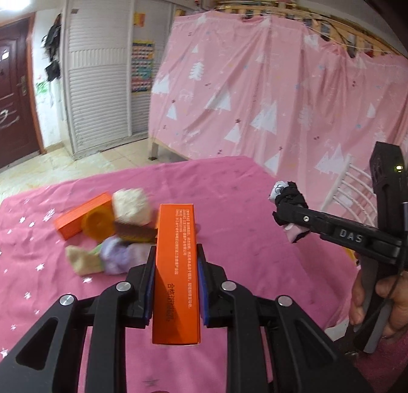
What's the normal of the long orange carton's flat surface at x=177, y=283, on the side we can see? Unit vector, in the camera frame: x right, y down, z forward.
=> x=0.11, y=-0.73, z=-0.68
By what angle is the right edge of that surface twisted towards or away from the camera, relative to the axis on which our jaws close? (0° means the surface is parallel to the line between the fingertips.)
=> towards the camera by 1°
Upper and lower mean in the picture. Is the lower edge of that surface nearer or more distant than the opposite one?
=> nearer
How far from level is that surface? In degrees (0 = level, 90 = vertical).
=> 7°
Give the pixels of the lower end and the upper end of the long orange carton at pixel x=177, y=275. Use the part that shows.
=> x=179, y=345 and x=176, y=203
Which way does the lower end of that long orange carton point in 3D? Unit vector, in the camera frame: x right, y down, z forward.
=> x=0.12, y=0.68, z=-0.72
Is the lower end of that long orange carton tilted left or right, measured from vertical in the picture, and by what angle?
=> right by 1°
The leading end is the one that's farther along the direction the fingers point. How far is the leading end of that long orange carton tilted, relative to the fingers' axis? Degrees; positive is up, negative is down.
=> 31
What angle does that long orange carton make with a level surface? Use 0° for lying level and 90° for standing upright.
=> 5°
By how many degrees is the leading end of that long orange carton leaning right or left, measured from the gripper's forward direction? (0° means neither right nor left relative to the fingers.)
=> left by 1°
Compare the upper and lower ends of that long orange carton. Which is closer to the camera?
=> the lower end
